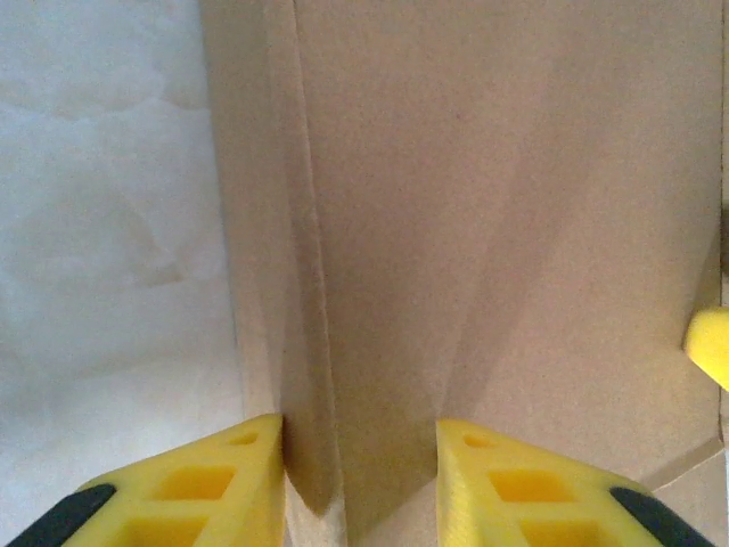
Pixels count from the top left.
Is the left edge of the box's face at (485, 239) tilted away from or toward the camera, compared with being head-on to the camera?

toward the camera

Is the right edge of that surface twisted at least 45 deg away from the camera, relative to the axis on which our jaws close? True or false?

false

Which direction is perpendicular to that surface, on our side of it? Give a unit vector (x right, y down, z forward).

[0.51, 0.04, -0.86]

